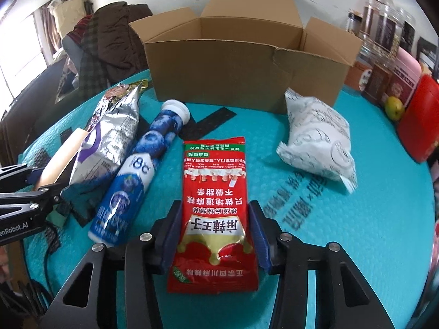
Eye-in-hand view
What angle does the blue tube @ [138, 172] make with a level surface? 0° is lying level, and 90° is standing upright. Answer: 0°.
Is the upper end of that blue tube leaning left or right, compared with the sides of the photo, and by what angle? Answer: 28° right.
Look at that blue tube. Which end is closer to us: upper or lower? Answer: Lower.
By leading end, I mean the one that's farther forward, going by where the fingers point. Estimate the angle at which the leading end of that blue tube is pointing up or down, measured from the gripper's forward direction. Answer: 40° up.
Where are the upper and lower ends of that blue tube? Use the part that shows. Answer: [181, 102] and [104, 247]
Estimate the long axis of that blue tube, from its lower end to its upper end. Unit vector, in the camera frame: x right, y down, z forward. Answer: (0.24, -0.80, 0.54)
